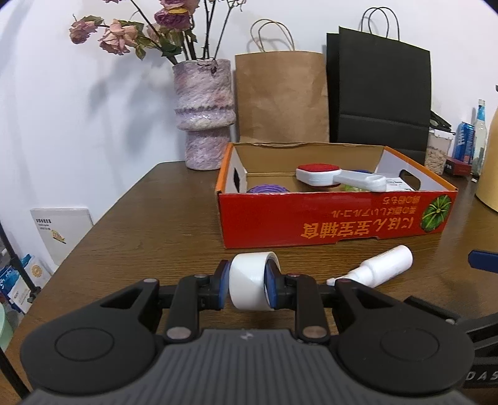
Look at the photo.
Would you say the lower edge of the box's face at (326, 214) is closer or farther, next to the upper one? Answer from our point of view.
farther
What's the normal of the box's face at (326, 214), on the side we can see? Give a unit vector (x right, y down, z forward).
(0.02, 0.51, -0.86)
